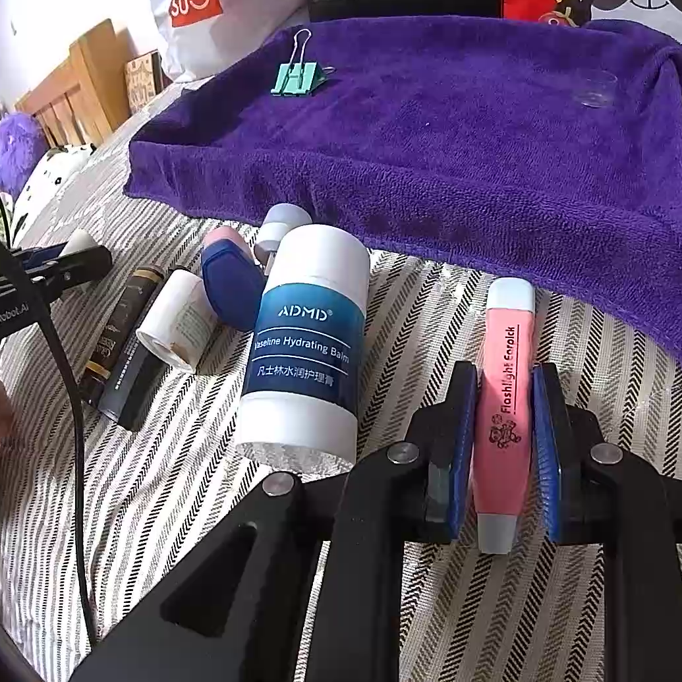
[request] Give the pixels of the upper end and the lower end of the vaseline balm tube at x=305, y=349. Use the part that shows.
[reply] x=330, y=225 and x=293, y=474
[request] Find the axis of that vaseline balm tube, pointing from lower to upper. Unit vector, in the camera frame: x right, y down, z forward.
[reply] (0.11, -0.87, 0.48)
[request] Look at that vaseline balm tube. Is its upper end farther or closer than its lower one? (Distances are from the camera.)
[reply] Farther
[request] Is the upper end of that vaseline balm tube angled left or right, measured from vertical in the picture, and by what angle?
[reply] 8° right
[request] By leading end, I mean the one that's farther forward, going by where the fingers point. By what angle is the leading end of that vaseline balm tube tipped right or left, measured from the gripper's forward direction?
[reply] 8° left
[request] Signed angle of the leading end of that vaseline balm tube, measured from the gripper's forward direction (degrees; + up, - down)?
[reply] 37
